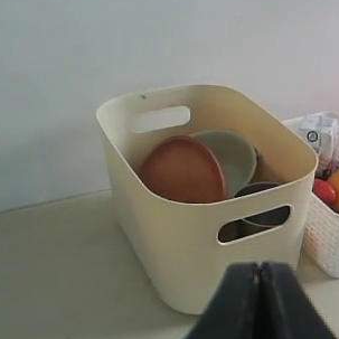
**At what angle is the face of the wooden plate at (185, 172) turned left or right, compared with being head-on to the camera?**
44° left

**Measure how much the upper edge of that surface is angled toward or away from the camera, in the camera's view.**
4° away

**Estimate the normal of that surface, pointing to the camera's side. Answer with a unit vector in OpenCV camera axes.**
[-0.71, -0.05, -0.70]

